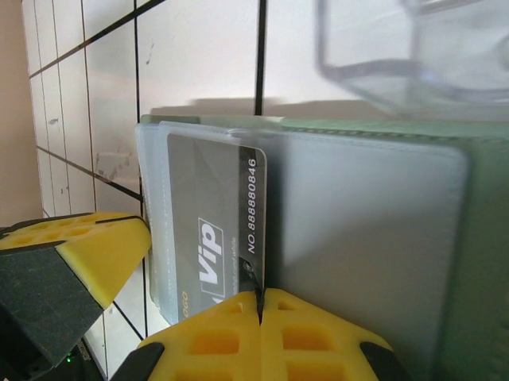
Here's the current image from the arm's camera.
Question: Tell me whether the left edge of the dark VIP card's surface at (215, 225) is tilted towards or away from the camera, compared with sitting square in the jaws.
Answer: away from the camera

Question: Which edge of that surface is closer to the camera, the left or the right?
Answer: the right edge

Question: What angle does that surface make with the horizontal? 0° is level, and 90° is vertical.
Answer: 3°

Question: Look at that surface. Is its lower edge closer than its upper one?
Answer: nope

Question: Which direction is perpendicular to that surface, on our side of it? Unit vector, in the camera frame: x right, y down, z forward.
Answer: x=-0.76, y=0.16, z=-0.63

